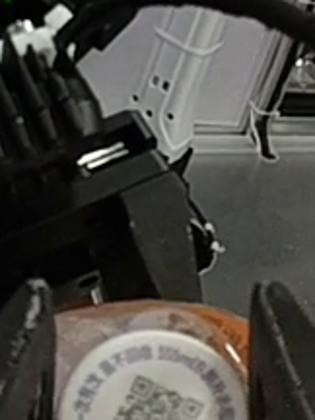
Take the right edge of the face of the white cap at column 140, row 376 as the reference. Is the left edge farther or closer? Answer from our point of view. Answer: Closer.
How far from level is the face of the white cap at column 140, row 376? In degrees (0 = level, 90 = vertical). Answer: 26 deg.
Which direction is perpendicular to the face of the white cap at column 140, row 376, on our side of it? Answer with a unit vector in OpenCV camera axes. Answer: (0.24, -0.35, -0.91)
